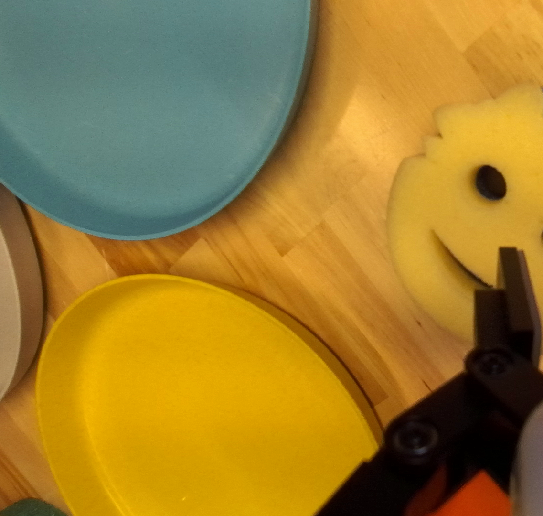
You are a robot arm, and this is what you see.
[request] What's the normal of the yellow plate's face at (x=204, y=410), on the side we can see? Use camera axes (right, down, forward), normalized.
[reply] x=-0.57, y=0.25, z=-0.78
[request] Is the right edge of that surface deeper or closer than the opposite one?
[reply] closer
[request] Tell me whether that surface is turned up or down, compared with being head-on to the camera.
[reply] down
